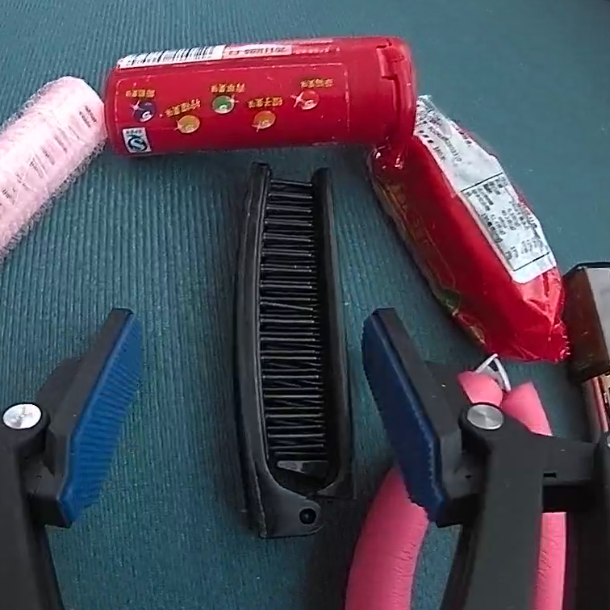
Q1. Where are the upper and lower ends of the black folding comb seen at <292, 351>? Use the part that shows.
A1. <285, 163> and <296, 536>

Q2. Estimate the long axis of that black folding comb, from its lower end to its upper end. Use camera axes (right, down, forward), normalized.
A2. (-0.05, -0.92, 0.39)

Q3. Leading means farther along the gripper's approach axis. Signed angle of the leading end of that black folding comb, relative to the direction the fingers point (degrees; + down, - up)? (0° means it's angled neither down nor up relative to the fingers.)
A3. -39

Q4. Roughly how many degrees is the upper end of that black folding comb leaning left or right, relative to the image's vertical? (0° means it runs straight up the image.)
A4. 2° left

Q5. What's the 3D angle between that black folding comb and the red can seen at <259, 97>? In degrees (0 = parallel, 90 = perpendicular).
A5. 89°

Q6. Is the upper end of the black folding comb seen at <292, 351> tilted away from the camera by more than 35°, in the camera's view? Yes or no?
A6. no

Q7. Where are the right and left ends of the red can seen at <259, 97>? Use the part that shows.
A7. <415, 89> and <104, 112>

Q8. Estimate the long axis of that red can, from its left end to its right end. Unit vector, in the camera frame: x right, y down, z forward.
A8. (1.00, -0.04, -0.01)

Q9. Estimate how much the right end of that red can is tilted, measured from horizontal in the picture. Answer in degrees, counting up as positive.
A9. 4

